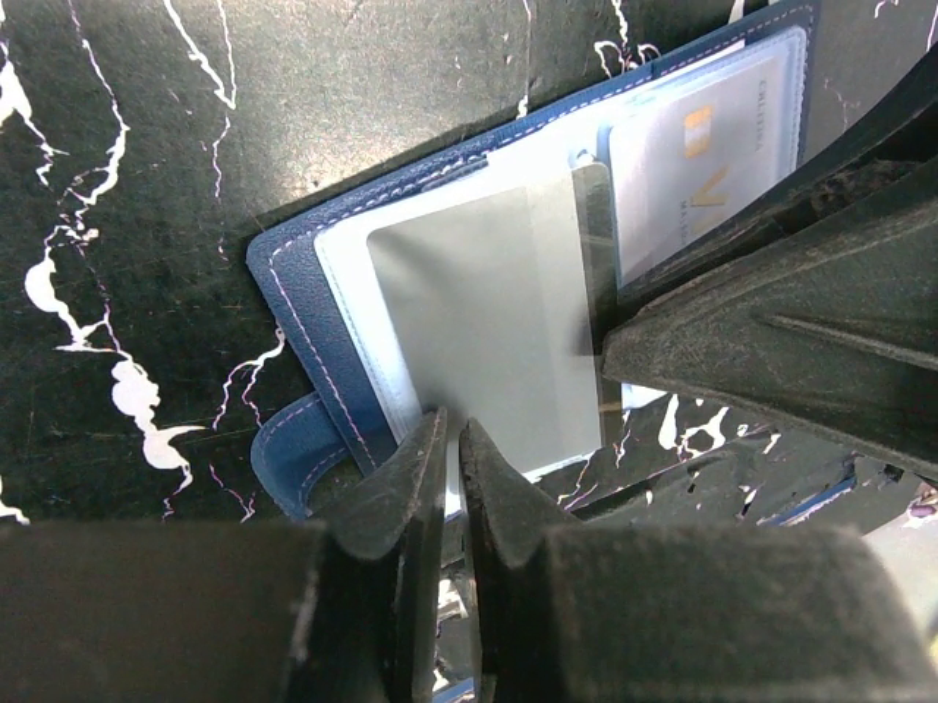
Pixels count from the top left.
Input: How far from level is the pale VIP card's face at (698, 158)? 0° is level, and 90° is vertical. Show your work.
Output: Normal (right, down, forward): x=0.41, y=0.37, z=-0.83
Up: x=0.47, y=0.43, z=-0.77
Result: 6 deg
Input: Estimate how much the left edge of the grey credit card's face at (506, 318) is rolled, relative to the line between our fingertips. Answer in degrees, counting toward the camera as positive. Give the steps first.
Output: Normal (right, down, forward): x=0.40, y=0.41, z=-0.82
Line between the fingertips: x=1.00, y=0.00, z=0.01
Result: 23
